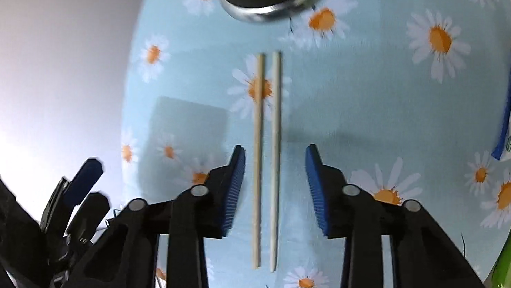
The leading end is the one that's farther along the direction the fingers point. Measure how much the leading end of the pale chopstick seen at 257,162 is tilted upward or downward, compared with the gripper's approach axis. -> 69 degrees upward.
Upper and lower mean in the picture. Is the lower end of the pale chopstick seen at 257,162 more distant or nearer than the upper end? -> More distant.
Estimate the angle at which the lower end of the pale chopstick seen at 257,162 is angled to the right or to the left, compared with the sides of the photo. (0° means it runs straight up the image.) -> 1 degree to the left.
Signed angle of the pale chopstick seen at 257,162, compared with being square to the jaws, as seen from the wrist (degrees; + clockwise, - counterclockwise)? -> 1
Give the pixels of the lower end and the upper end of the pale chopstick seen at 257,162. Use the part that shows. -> 257,268 and 260,53
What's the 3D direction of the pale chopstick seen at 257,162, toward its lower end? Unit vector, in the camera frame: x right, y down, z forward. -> x=-0.03, y=0.99, z=0.11
